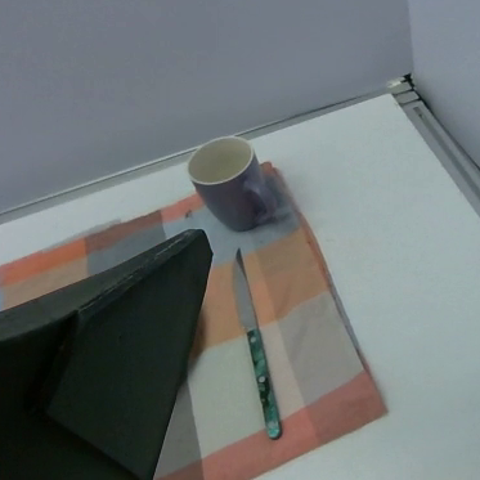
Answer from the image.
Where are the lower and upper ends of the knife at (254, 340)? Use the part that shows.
(277, 438) and (232, 250)
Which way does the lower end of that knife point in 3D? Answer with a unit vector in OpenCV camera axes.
[0.18, 0.70, -0.69]
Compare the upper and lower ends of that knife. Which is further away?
Upper.
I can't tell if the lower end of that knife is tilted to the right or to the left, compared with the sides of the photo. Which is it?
Right.
